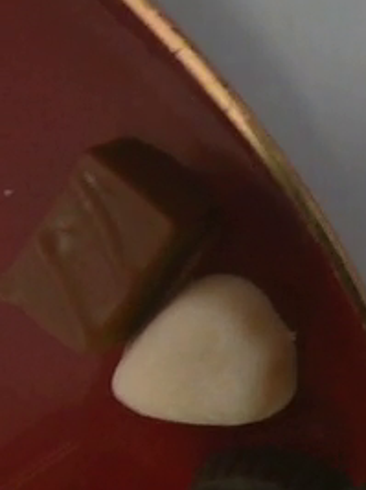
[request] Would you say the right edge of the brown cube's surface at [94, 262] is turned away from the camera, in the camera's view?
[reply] Nope
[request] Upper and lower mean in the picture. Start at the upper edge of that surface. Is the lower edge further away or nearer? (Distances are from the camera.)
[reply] Further away
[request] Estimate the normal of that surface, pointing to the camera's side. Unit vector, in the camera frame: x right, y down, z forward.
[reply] [-0.45, 0.12, -0.88]
